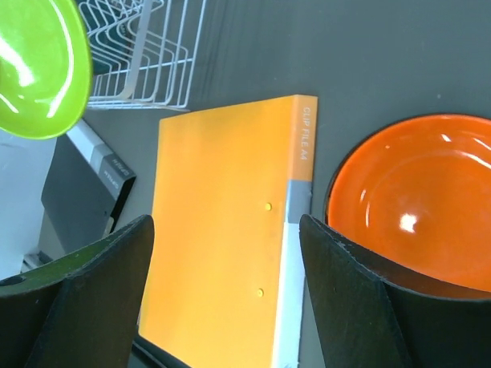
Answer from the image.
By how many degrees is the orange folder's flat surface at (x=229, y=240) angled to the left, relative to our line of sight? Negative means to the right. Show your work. Normal (right, down, forward): [-0.64, -0.09, -0.76]
Result: 43
